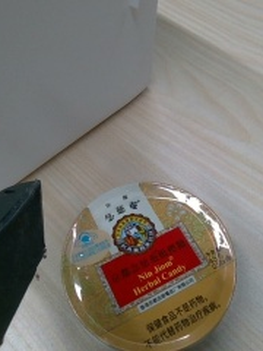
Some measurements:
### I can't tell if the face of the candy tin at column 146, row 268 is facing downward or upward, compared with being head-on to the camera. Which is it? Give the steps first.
Normal (right, down, forward): x=-0.04, y=-0.52, z=-0.85
Result: Up

